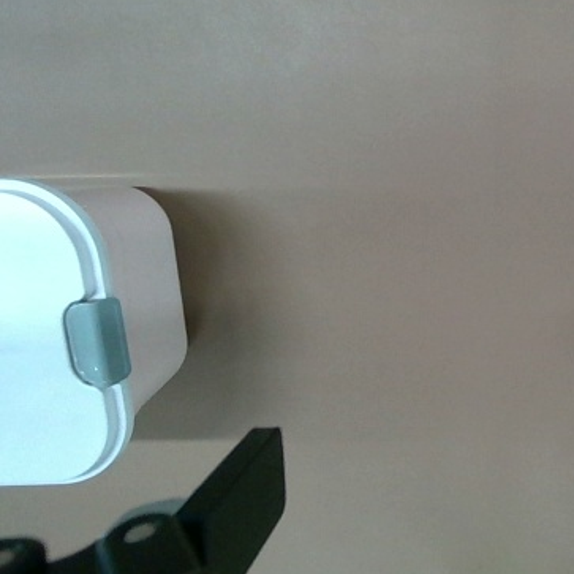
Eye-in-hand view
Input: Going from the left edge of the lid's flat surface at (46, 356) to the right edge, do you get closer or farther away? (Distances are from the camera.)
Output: closer
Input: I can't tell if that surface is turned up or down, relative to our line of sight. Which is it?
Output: down
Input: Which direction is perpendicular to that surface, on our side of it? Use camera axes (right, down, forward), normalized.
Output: [-0.35, 0.29, -0.89]
